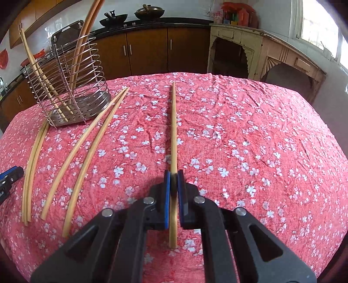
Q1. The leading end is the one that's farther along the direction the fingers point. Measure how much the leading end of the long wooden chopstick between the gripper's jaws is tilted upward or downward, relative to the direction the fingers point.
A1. 35° up

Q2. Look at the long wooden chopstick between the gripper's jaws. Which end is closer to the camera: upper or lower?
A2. lower

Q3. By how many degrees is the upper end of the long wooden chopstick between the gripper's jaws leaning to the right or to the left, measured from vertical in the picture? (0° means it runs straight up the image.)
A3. 0°

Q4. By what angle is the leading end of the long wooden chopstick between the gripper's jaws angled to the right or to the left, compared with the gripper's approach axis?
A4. 0°

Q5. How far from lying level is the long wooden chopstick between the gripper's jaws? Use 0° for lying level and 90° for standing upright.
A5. 0°

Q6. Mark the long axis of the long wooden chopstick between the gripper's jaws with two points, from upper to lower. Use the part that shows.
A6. <173, 81> and <173, 248>

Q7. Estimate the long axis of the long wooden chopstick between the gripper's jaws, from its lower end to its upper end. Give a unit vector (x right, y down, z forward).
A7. x=0.00, y=-0.76, z=0.65

